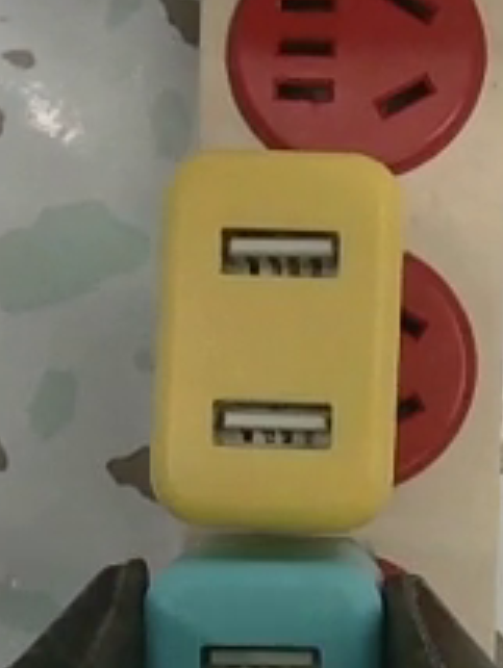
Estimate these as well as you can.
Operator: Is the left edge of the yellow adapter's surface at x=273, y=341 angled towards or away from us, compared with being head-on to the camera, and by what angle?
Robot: 1° away
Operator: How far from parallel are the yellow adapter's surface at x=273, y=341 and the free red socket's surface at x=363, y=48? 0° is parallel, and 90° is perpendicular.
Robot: 3°
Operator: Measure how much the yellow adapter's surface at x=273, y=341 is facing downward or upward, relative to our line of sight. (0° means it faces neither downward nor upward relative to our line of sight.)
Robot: 7° up
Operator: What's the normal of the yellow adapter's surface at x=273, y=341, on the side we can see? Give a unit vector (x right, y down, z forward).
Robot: x=-0.03, y=-0.12, z=-0.99
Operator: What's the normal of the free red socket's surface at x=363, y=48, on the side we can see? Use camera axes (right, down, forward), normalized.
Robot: x=-0.05, y=-0.06, z=-1.00
